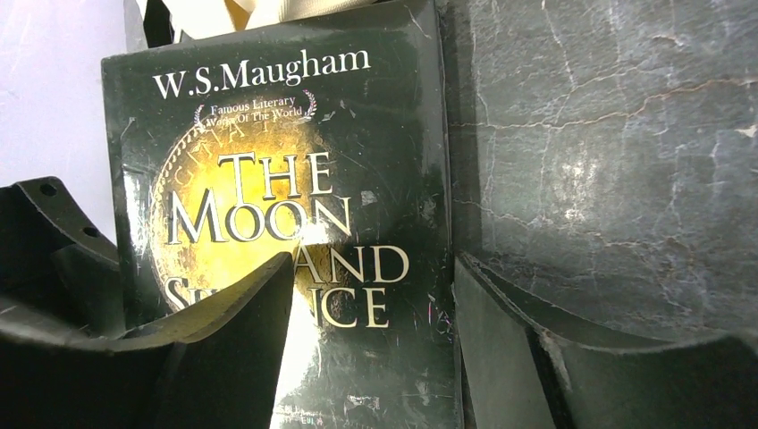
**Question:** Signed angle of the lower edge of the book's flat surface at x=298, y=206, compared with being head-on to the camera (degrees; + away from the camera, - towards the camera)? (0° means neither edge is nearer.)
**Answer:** 3

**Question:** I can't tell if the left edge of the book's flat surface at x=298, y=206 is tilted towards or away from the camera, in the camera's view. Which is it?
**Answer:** Away

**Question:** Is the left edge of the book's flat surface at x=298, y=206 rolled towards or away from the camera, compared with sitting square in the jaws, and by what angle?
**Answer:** 12 degrees away

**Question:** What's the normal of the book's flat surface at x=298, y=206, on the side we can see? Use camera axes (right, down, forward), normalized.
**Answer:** (-0.21, 0.06, -0.98)

